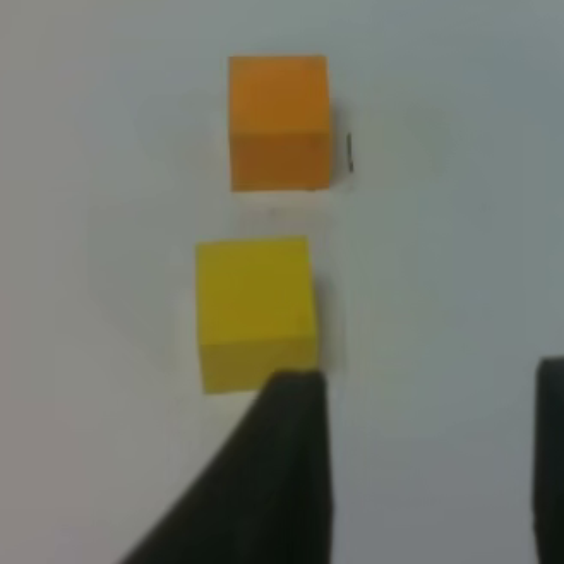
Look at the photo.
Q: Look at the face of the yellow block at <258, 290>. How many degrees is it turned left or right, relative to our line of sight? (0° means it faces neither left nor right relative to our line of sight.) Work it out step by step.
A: Normal (right, down, forward): [0.02, -0.46, -0.89]
Result: 0 degrees.
